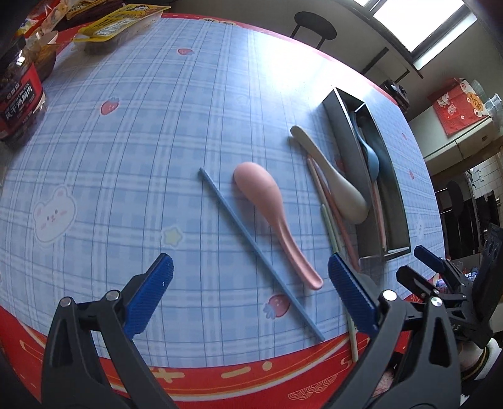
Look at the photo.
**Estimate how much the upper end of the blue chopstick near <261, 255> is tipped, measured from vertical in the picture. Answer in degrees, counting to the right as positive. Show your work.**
Ends: upper <201, 167>; lower <324, 340>
Result: -35

